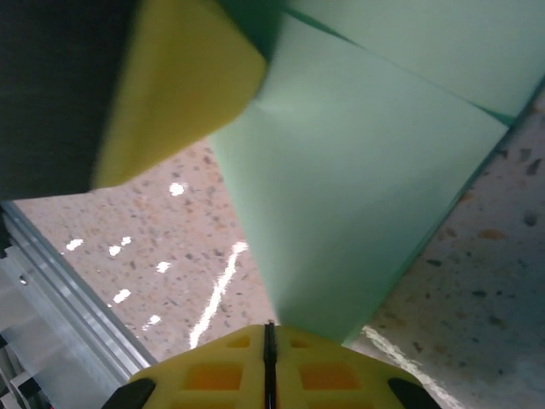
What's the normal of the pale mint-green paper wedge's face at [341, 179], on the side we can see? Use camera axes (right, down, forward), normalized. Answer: x=-0.57, y=0.31, z=-0.76
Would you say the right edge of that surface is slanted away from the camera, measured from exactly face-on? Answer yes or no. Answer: No
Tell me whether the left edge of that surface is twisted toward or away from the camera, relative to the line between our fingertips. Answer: Away from the camera
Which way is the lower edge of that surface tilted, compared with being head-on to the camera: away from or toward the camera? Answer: Away from the camera
